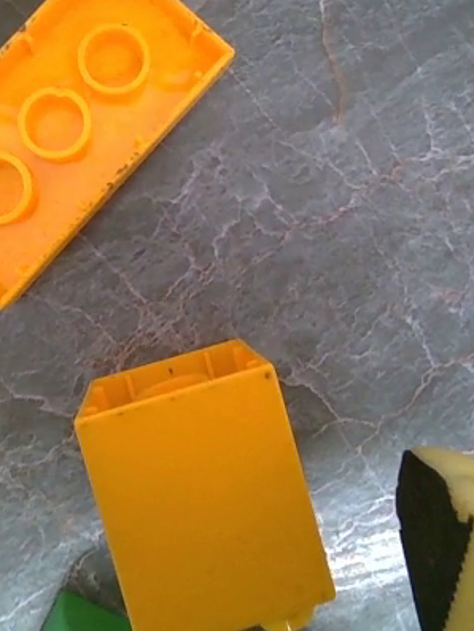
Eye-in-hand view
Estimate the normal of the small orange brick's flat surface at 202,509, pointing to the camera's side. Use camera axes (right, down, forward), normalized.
x=0.16, y=0.06, z=-0.99
